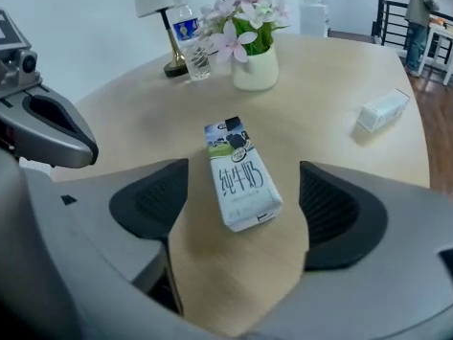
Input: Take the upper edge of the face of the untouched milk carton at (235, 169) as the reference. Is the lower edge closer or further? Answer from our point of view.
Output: Closer.
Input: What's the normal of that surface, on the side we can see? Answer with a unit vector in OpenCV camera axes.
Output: [-0.21, -0.47, -0.86]
